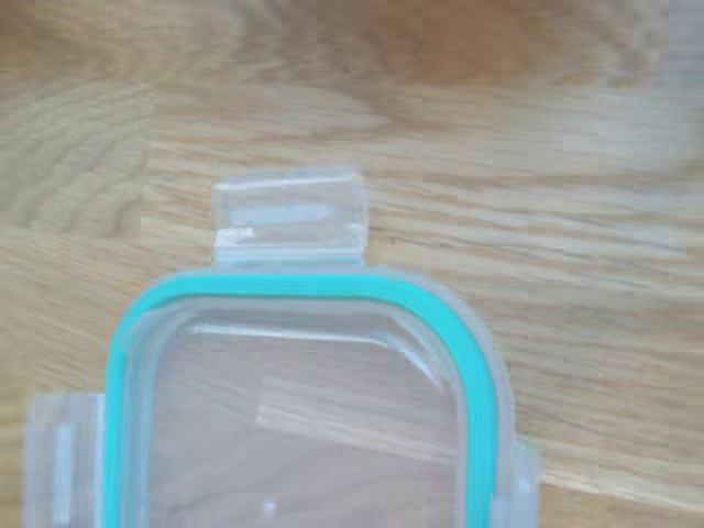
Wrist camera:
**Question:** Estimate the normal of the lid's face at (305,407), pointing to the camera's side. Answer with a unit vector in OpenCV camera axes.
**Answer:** [-0.30, -0.01, -0.95]

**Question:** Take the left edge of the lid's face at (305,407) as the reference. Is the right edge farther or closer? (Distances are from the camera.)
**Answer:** Closer.

